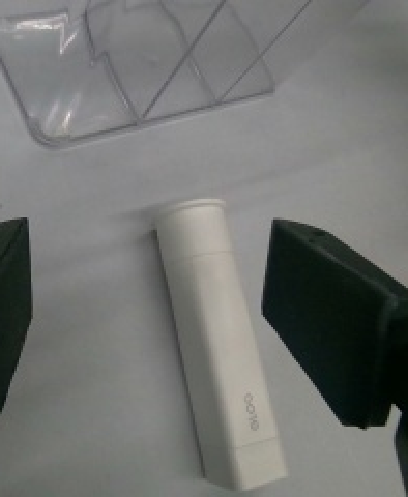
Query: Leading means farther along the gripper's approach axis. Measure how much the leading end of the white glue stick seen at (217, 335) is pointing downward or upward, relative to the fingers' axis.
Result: 58° up.
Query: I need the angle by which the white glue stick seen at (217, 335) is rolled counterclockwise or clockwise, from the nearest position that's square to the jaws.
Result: 12° CCW.
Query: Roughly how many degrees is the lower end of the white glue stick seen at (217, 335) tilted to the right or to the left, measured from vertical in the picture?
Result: 13° right.
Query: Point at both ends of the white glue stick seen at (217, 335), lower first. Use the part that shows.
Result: (252, 488) and (186, 202)
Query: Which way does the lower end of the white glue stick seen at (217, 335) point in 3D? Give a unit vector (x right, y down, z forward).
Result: (0.22, 0.95, -0.21)
